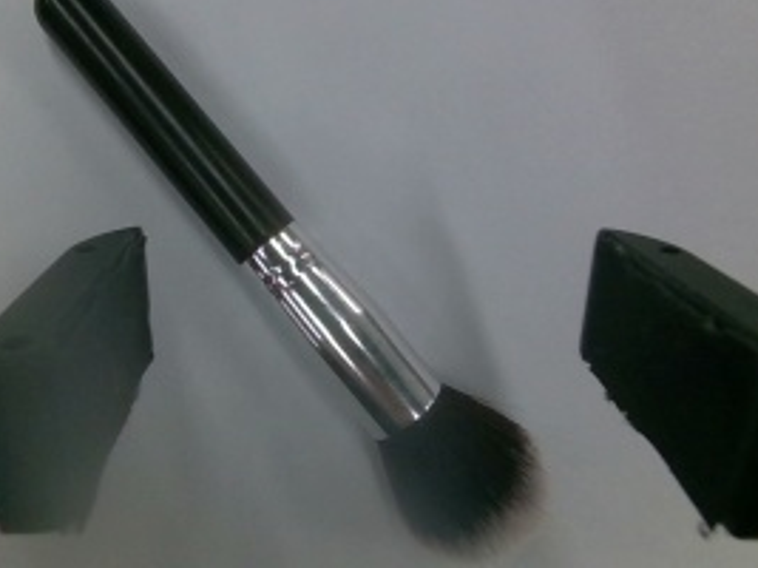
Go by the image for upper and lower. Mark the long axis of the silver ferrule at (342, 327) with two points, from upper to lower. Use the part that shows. (266, 243) and (422, 415)
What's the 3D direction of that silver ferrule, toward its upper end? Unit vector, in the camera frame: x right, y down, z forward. [-0.67, -0.74, -0.11]
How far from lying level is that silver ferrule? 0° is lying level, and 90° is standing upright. 3°.
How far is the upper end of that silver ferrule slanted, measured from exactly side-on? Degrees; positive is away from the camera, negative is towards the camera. -7
